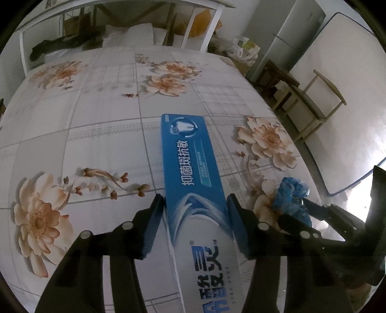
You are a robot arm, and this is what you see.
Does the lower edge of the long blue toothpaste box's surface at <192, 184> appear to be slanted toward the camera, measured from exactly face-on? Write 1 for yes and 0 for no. 1
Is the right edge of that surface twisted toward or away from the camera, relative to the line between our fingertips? Away from the camera
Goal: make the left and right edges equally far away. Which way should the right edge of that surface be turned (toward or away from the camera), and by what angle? Turn it toward the camera by 11 deg
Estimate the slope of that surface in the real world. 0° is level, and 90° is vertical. 6 deg
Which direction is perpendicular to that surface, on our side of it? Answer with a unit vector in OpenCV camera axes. x=0.18, y=-0.52, z=-0.84
